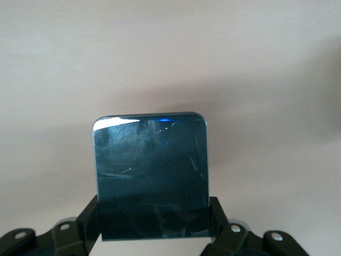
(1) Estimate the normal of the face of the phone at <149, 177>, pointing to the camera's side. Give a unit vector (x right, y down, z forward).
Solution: x=-0.03, y=0.04, z=-1.00
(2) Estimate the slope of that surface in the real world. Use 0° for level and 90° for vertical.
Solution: 14°
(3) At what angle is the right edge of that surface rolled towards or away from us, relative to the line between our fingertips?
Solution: towards by 2°
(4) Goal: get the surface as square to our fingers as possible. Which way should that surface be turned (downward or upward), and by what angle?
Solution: turn it down by 4°
